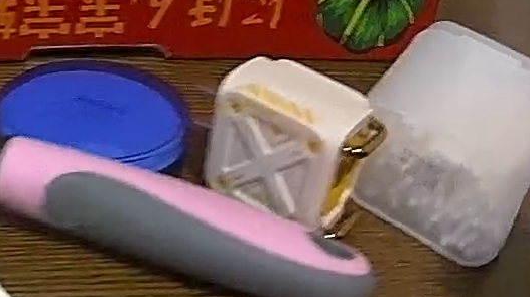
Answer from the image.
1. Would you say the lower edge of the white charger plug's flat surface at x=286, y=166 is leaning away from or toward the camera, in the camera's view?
away from the camera
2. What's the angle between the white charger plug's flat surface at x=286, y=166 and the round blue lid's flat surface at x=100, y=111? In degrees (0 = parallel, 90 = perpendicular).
86°
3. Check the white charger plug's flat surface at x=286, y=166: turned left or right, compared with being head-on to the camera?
left
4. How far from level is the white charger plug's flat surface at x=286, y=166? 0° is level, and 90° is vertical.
87°
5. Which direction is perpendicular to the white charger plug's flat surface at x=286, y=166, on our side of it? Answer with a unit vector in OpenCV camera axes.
x=-0.45, y=0.37, z=-0.81
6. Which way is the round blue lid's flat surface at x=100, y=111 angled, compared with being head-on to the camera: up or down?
up
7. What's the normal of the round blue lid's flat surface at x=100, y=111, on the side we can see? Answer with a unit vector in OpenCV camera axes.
x=0.20, y=-0.81, z=-0.56
